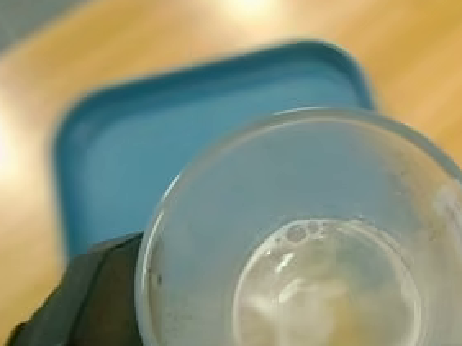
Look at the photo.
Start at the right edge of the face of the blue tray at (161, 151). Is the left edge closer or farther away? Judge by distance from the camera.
farther away

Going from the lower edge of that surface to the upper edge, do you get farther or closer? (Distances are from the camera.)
farther

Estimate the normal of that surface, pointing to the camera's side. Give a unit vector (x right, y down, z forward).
(-0.18, -0.40, -0.90)

